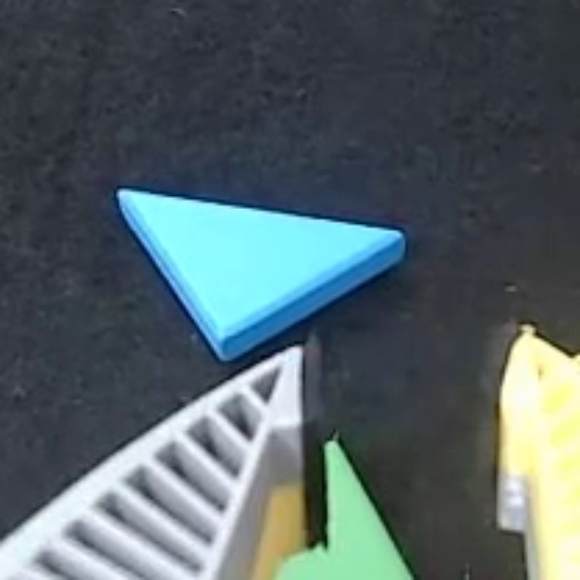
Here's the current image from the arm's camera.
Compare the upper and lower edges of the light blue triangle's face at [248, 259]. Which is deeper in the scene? Upper
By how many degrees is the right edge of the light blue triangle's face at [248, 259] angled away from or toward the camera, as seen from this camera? 8 deg toward
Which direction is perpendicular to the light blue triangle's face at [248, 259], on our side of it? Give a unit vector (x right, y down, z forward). (-0.08, -0.53, -0.84)
